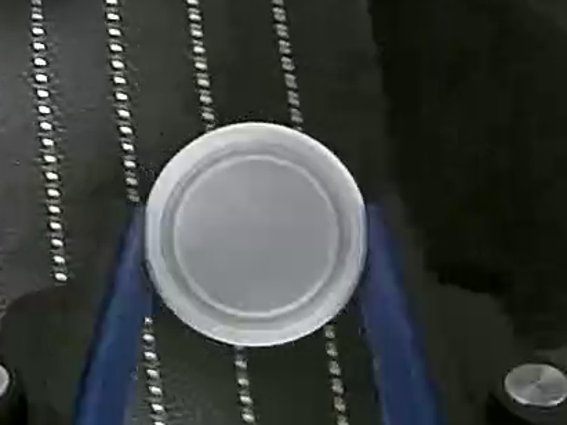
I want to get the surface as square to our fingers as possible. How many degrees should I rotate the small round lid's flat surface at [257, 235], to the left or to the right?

Turn it right by 12 degrees.

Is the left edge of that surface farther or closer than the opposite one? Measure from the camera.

Farther.

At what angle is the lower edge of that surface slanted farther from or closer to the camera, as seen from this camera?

Farther by 5 degrees.

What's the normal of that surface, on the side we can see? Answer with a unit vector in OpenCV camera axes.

(-0.15, 0.06, -0.99)

